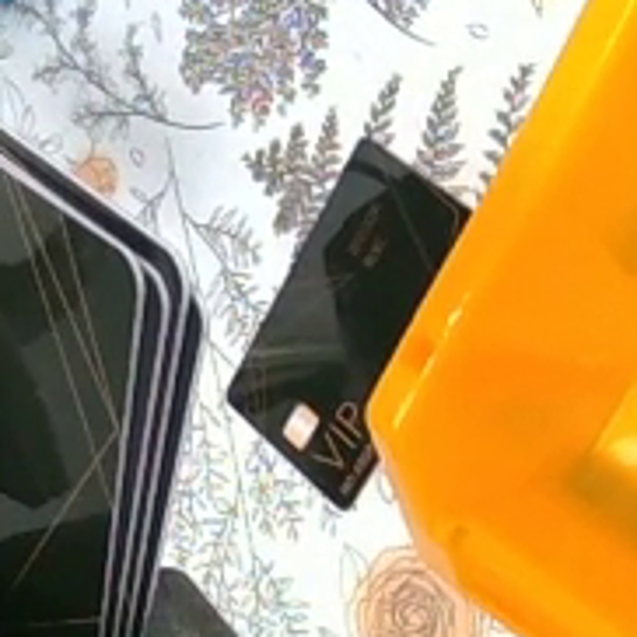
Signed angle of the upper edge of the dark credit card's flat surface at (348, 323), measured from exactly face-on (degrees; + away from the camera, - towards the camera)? 2
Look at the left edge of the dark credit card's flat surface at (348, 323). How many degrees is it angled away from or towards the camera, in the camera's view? Away by 37 degrees
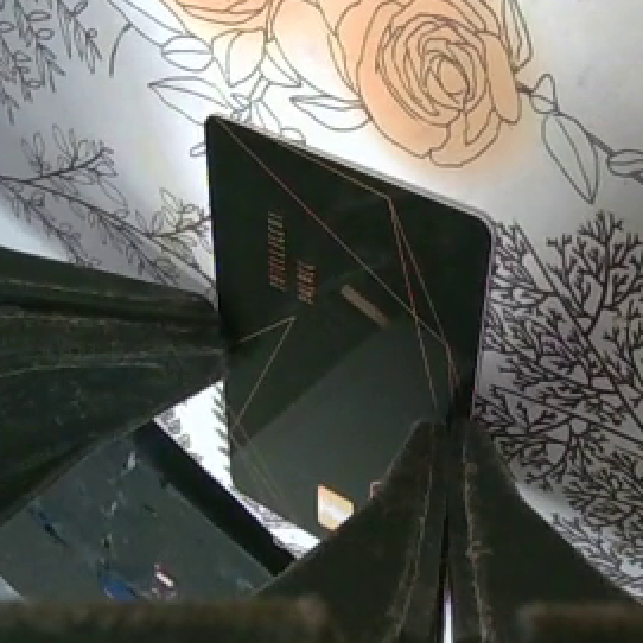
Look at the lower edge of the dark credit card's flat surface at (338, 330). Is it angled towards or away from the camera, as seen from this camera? Away
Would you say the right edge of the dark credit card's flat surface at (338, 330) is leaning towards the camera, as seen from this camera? Yes
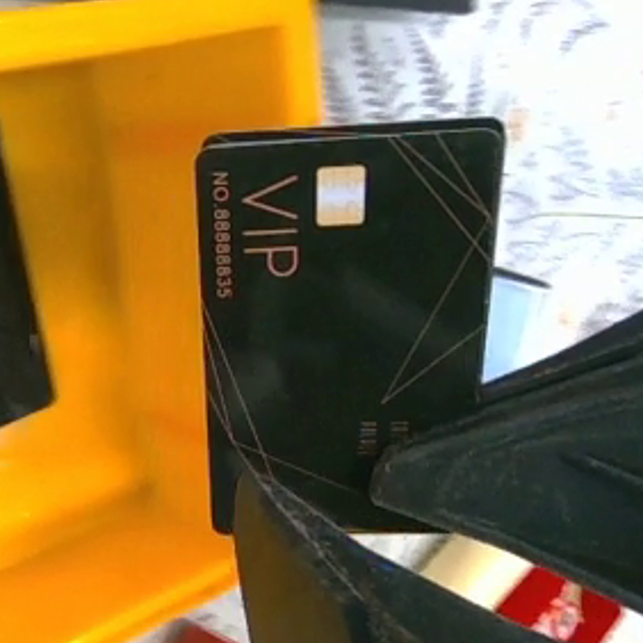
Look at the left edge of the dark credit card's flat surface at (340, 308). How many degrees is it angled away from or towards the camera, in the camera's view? Towards by 8 degrees
